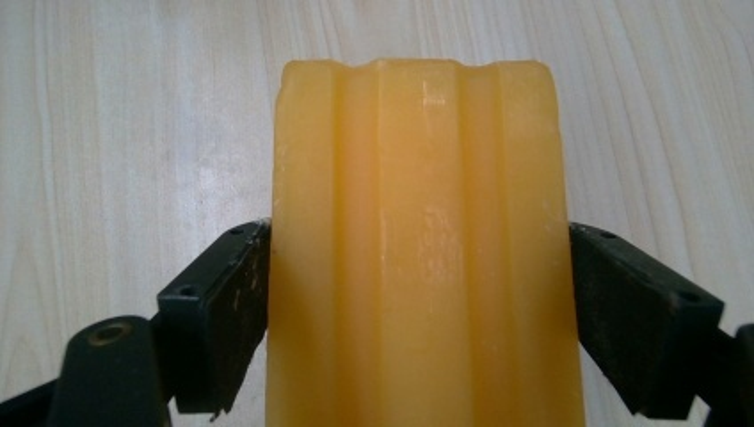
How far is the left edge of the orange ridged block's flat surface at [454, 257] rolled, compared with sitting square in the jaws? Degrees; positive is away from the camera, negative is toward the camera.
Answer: -3
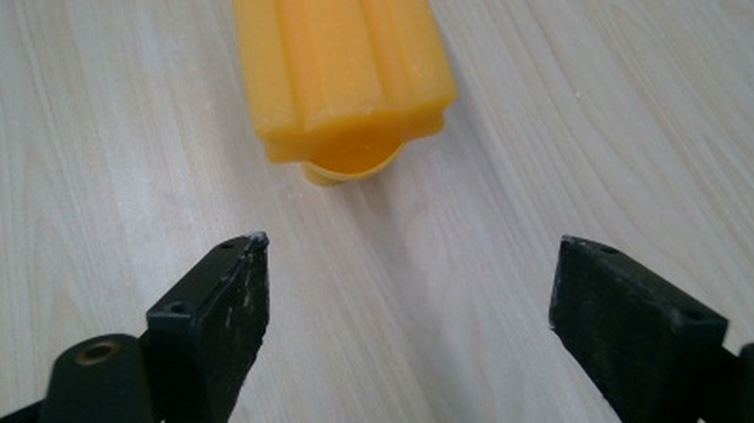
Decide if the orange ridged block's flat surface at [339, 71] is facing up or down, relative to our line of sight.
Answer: up
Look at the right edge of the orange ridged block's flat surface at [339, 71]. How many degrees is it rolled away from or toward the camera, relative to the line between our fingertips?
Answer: 1° away
